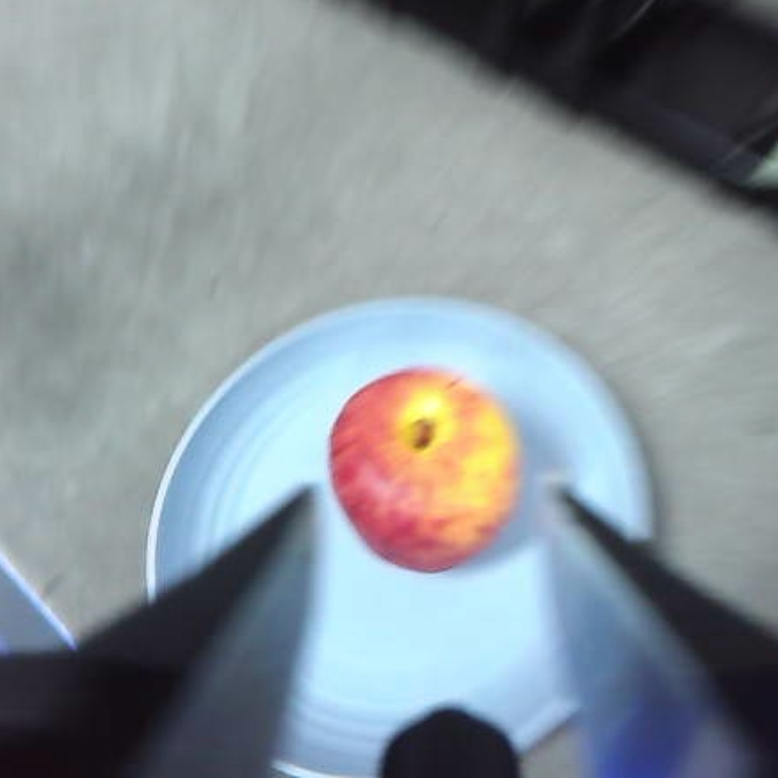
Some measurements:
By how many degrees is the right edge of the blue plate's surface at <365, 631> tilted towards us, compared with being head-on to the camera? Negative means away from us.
12

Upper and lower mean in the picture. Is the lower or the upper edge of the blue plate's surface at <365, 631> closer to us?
lower

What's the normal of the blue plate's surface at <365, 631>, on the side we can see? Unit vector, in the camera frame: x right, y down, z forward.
[-0.17, -0.45, -0.87]

